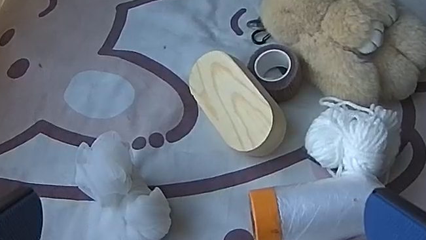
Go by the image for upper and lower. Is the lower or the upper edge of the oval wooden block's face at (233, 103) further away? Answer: upper
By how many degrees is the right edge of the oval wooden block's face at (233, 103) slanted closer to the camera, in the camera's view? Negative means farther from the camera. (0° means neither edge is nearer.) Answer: 31
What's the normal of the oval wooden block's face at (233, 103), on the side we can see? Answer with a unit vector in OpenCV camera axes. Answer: [-0.54, -0.20, -0.82]
